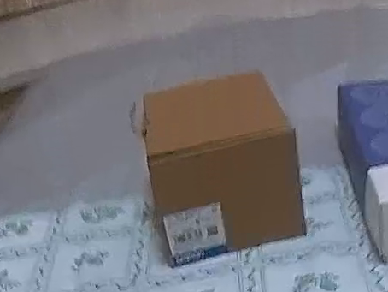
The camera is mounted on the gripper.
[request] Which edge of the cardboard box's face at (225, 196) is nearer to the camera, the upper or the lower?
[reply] The upper edge.
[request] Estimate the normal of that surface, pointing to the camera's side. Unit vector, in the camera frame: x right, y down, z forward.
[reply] [0.09, 0.32, -0.94]
